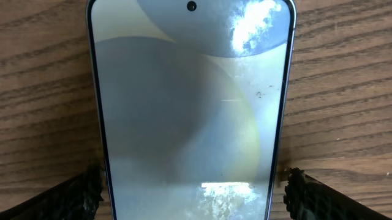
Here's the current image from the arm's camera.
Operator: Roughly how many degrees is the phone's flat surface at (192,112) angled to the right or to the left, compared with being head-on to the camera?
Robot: 0 degrees.
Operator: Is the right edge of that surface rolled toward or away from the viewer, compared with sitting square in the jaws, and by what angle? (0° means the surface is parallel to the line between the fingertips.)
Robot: 2 degrees away.
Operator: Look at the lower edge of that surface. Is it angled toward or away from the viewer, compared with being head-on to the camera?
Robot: Away.
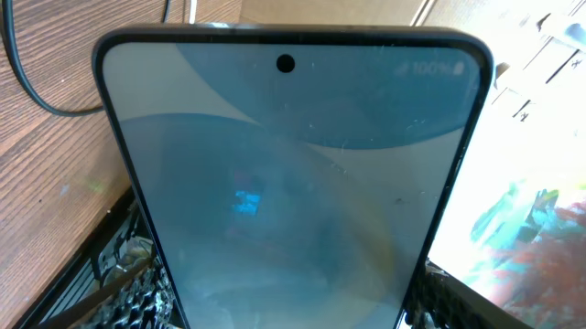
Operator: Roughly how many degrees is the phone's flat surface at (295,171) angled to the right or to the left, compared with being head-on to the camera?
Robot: 3 degrees left.
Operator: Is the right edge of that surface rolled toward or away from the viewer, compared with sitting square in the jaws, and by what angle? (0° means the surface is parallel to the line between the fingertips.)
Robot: 3 degrees toward.
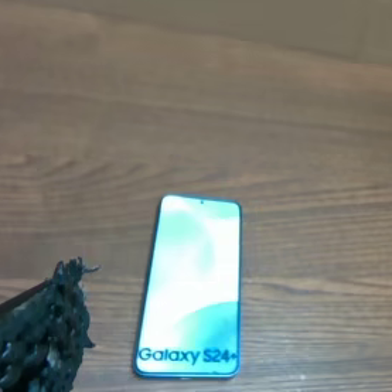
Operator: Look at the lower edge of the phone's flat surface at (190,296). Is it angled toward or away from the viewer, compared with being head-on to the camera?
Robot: Toward.
